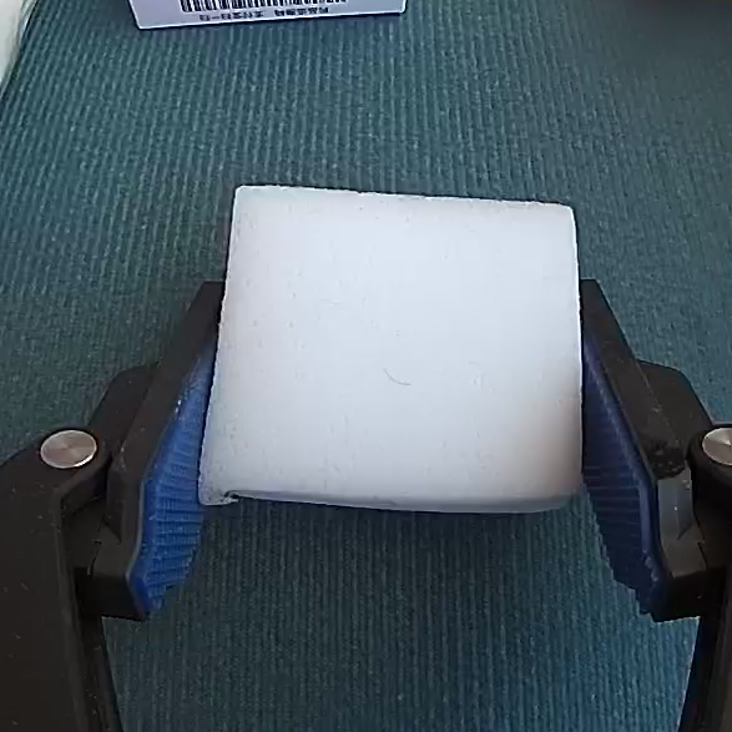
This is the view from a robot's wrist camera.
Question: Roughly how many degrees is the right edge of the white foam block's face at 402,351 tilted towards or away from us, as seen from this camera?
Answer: 3° away.

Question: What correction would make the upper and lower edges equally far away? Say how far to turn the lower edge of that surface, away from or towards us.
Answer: Turn it 16° away from us.

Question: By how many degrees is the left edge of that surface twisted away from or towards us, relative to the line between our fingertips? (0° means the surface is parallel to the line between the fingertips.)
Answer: 2° towards.

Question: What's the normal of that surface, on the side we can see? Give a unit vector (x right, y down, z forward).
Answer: [0.01, -0.26, -0.97]

